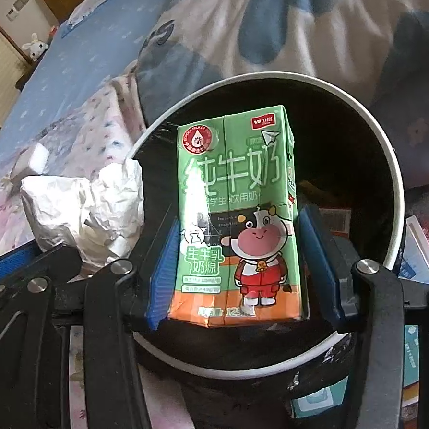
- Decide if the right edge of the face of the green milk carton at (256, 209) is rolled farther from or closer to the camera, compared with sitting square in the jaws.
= closer
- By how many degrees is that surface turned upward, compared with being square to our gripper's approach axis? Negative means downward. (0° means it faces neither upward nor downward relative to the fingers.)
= 43
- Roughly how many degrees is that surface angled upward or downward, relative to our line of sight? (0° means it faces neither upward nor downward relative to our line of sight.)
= up by 13°
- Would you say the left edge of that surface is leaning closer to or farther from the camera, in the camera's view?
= farther
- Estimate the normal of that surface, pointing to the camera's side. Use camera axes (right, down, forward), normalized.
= (-0.34, -0.22, -0.91)
